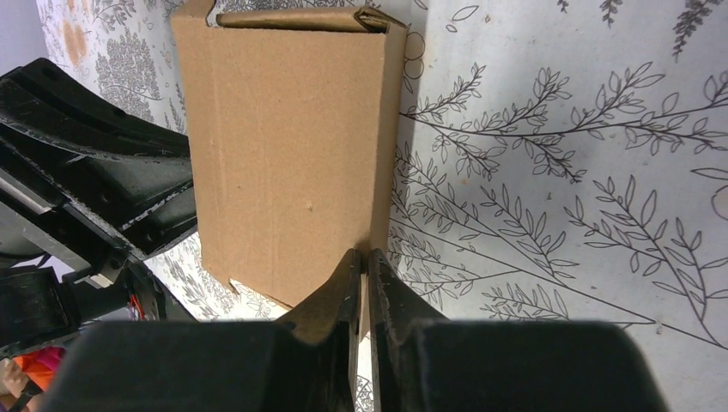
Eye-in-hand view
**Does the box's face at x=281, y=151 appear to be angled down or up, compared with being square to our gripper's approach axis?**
Up.

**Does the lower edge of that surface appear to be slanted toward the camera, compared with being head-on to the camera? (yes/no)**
No.

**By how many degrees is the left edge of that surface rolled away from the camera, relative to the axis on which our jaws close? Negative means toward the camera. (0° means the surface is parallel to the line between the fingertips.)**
30

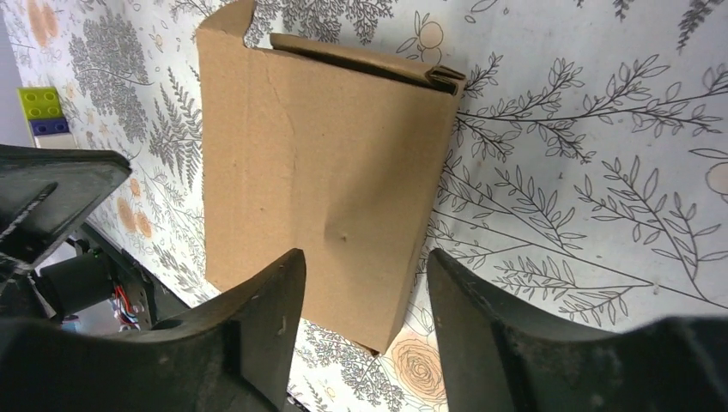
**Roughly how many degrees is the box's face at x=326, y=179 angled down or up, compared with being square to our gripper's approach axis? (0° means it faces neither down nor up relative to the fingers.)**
27 degrees up.

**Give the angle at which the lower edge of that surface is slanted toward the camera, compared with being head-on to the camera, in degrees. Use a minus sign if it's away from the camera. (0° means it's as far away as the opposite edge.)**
-20

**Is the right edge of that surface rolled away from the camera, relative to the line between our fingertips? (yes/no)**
No.

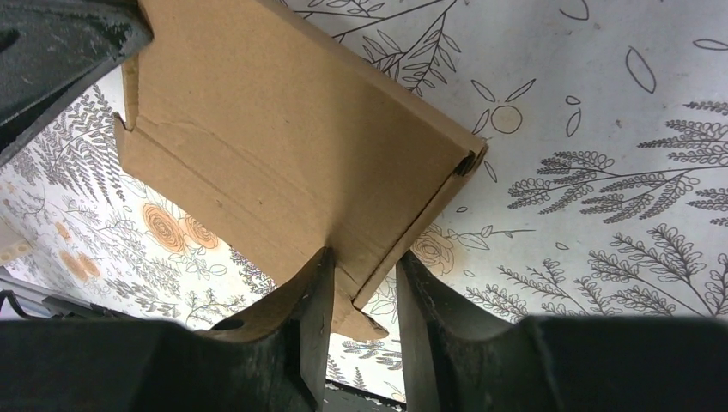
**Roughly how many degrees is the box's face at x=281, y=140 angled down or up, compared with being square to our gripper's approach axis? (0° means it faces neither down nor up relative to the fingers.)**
19 degrees up.

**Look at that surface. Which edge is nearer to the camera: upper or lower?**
The upper edge.

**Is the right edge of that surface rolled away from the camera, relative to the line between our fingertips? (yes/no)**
No.

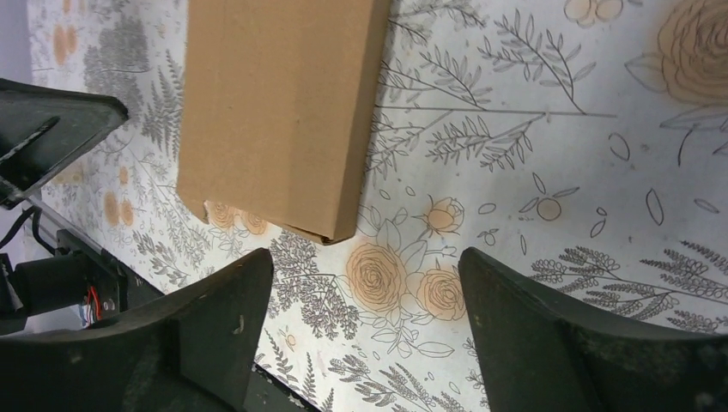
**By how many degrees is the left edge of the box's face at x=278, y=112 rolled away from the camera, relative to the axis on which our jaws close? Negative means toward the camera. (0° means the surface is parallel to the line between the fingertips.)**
20

